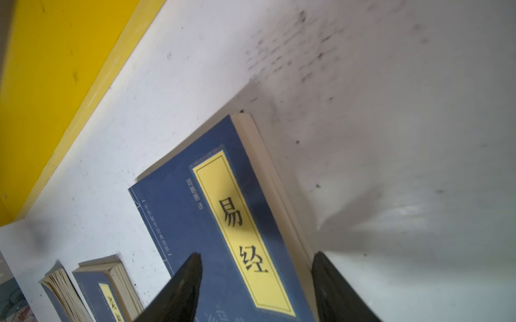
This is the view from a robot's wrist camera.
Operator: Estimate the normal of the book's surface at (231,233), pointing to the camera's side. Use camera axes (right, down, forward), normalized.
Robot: x=-0.47, y=0.24, z=-0.85
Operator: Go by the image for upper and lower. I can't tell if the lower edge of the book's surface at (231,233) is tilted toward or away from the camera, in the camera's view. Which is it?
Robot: Away
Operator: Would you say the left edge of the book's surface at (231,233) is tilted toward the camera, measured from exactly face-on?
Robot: No
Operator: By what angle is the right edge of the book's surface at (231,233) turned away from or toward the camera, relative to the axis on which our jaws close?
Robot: 29 degrees toward
